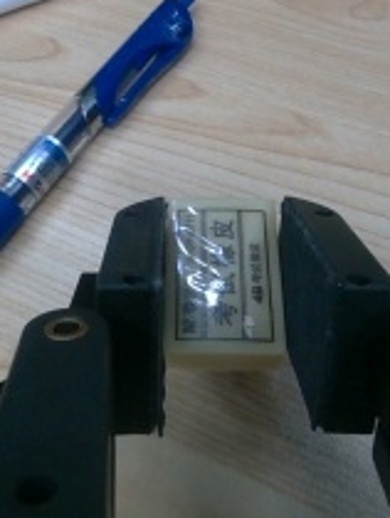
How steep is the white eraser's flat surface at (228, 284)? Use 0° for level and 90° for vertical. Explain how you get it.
Normal (right, down, forward): [0.04, -0.47, -0.88]
Up: [0.00, -0.46, -0.89]
Result: 3°

